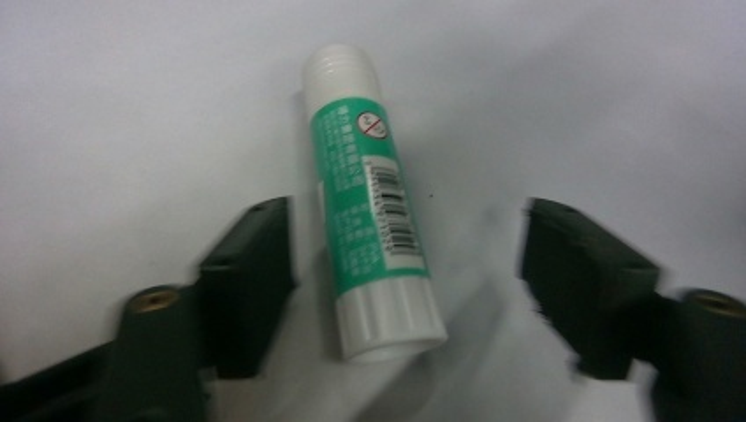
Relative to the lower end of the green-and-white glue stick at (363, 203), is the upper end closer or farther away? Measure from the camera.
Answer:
Farther away.
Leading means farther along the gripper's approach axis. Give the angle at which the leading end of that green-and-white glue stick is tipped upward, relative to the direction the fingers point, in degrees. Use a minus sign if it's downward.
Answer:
44
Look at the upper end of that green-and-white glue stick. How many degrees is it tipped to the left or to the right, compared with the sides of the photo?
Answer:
12° left.
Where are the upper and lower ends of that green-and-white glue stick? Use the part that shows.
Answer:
(330, 45) and (396, 358)
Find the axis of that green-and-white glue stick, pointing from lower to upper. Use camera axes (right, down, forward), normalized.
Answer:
[-0.19, -0.86, 0.47]
